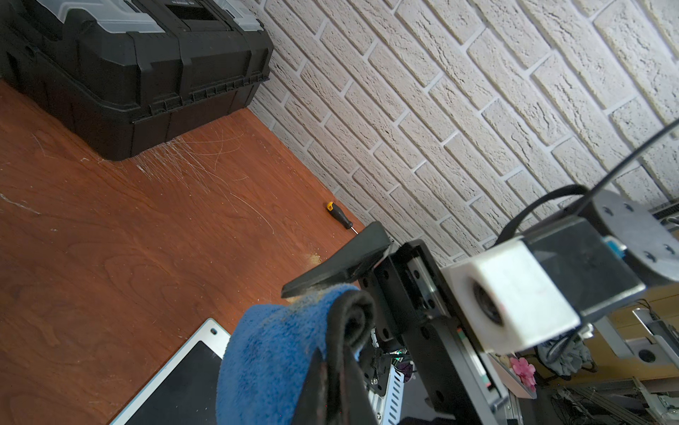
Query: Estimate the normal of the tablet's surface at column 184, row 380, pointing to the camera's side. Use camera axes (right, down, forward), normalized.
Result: x=0.59, y=-0.52, z=-0.62
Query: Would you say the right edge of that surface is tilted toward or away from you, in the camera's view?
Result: away from me
